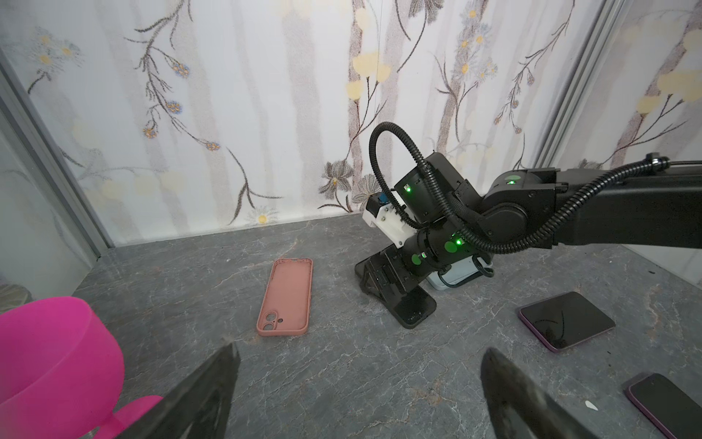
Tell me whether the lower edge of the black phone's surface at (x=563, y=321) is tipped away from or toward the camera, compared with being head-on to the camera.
Toward.

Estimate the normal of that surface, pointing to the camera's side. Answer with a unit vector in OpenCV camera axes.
[0.05, -0.82, -0.57]

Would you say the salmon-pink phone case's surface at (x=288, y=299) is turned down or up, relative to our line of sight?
Up.

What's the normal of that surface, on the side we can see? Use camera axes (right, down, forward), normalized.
[0.02, -0.83, -0.55]

